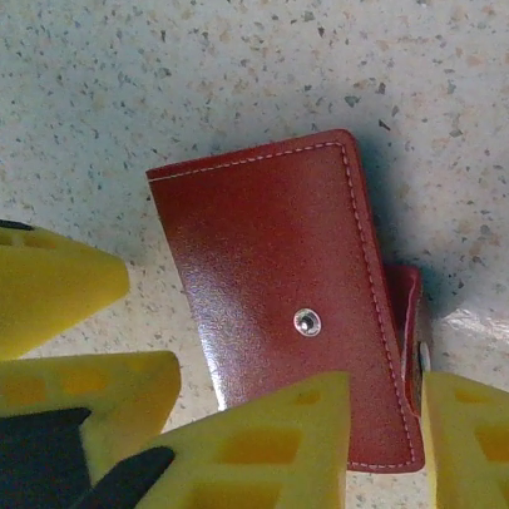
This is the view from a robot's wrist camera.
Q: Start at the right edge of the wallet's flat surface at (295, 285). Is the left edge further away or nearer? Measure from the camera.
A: further away
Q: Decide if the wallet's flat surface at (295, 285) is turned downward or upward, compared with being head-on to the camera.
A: down
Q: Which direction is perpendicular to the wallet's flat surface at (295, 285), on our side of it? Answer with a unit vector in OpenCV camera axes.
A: (-0.56, 0.33, -0.76)
